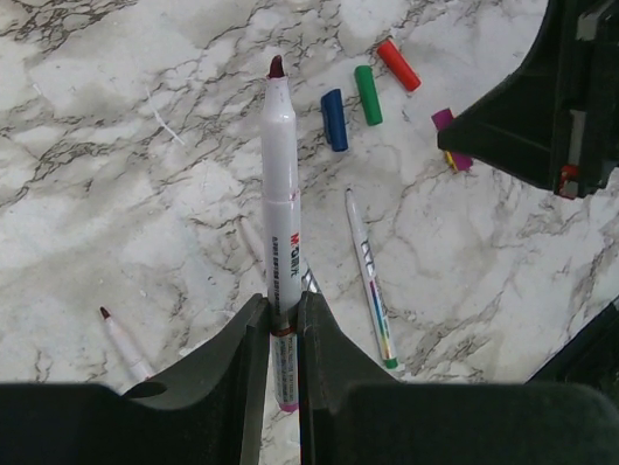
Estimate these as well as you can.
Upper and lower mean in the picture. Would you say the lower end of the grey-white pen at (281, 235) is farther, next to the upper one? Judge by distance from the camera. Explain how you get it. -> Ends: lower (287, 412); upper (275, 55)
Axis, upper to lower (right, down, forward): [-0.01, 0.83, 0.56]
Result: yes
